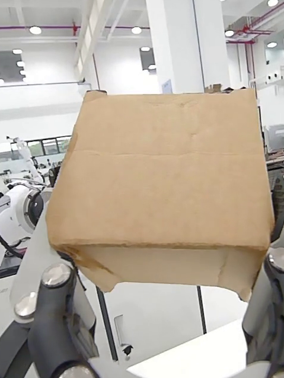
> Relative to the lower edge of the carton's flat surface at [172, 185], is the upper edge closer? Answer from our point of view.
no
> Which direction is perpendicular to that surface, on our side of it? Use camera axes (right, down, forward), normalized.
[-0.17, -0.51, -0.84]
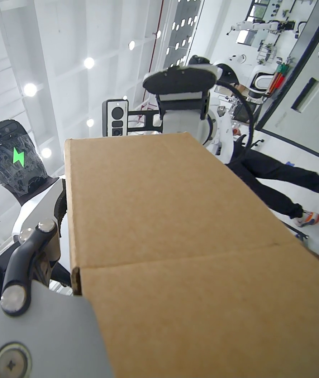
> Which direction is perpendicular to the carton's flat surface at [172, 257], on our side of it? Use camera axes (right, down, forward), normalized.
[0.26, -0.66, -0.70]
